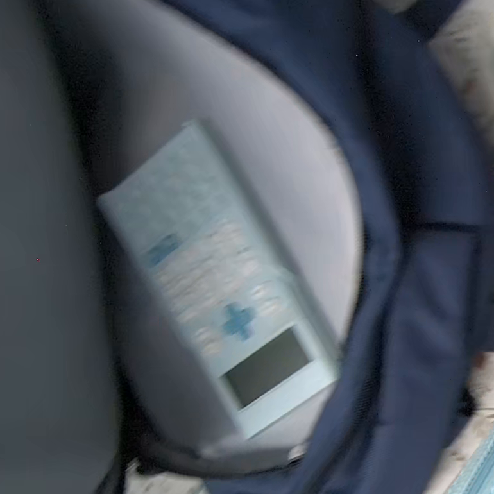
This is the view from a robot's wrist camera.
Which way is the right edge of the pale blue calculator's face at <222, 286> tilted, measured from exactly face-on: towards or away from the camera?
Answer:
towards
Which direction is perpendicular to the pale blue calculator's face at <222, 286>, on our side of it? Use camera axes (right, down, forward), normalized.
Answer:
[-0.72, 0.00, -0.70]
